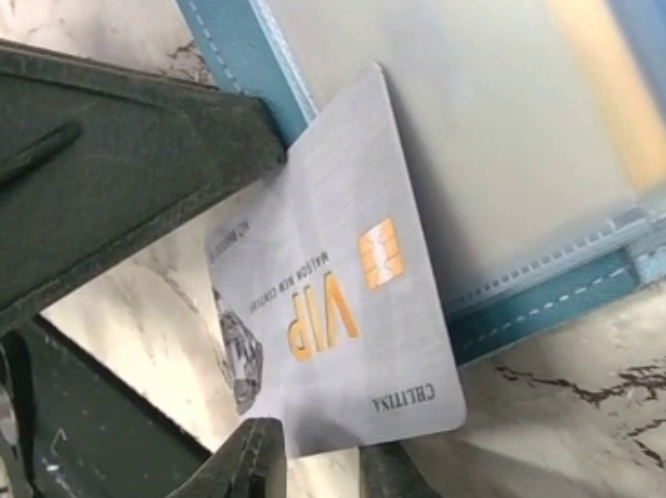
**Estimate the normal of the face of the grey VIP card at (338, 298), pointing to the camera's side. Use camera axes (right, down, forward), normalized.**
(-0.84, 0.08, -0.53)

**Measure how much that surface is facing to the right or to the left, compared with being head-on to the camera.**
Left by 58 deg

